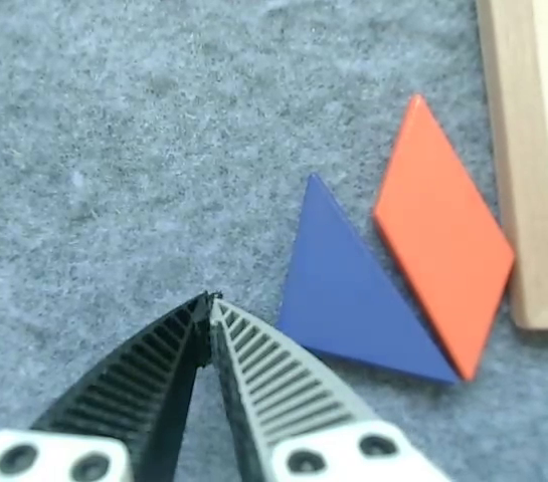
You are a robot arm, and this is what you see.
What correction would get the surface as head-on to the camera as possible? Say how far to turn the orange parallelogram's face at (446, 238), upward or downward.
Turn it downward by 4 deg
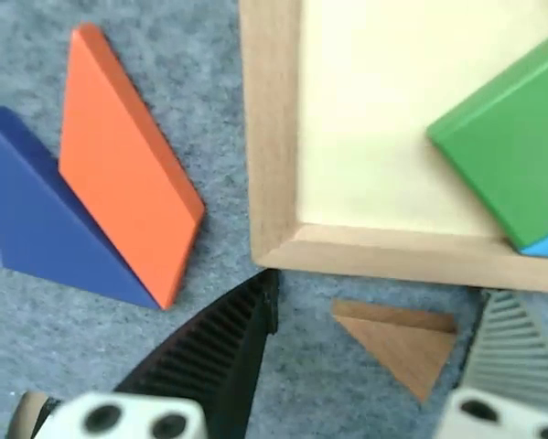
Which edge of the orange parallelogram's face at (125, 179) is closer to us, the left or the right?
The right edge
